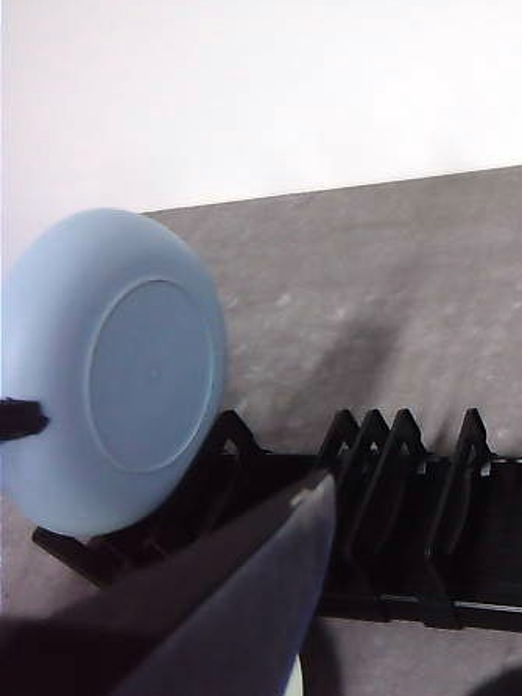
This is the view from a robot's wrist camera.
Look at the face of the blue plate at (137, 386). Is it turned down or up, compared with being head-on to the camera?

down

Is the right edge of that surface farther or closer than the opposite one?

farther

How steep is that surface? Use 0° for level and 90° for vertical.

76 deg

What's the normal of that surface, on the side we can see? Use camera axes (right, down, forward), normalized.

(0.87, 0.13, -0.47)

